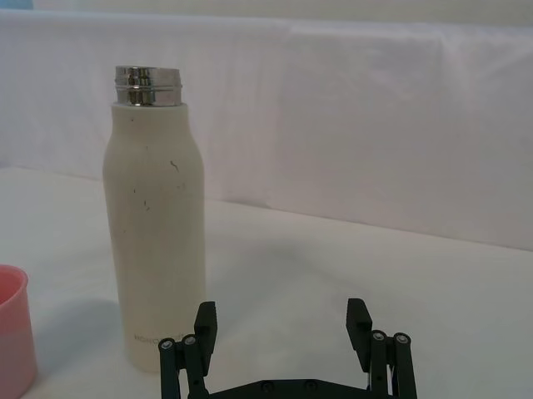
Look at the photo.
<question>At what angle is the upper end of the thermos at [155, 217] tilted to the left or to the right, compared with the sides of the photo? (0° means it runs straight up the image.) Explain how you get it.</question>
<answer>Ends: upper [148, 66]; lower [164, 370]
Result: 3° left</answer>
